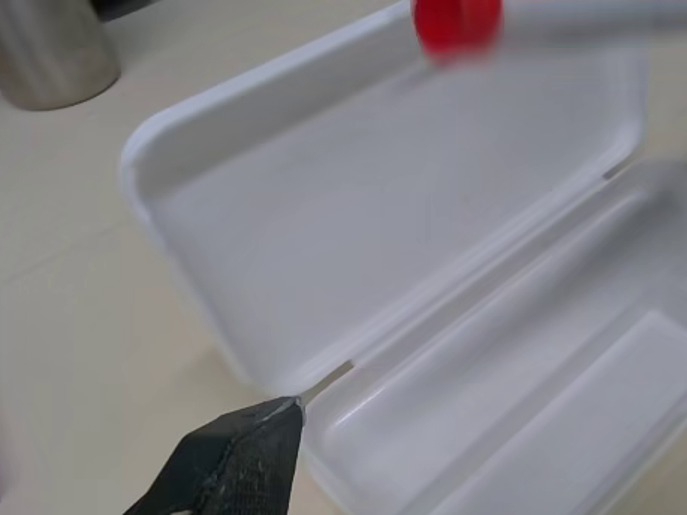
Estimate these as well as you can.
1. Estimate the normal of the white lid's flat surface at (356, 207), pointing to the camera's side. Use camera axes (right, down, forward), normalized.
[0.53, 0.27, -0.80]
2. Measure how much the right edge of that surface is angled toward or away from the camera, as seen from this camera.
34° away from the camera.
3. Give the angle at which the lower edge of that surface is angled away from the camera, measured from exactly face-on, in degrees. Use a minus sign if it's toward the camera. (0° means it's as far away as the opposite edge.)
14
